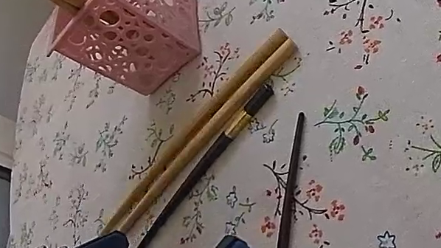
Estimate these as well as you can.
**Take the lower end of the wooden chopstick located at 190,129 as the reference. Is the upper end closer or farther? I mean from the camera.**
Closer.

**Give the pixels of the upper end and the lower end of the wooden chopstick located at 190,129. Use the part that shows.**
284,33 and 106,232

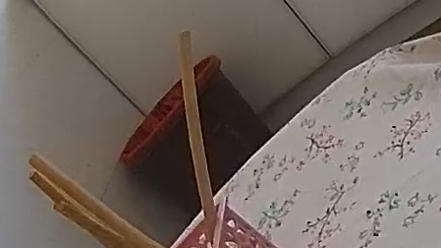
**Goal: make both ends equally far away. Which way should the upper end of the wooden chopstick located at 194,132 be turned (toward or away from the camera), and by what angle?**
Turn it away from the camera by 3 deg.

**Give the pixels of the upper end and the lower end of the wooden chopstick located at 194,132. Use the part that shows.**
183,31 and 213,232

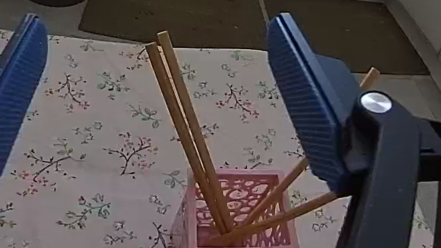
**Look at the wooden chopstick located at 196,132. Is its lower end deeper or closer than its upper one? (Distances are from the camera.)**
Deeper.

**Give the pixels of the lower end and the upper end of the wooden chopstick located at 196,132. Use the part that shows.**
232,230 and 161,31

